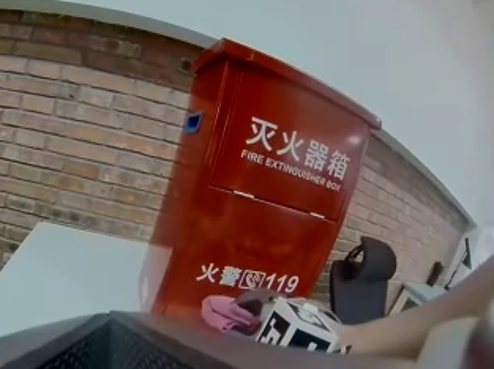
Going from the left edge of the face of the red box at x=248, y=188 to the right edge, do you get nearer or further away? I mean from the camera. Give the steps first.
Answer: Normal (right, down, forward): (0.47, 0.20, -0.86)
Result: Further away.
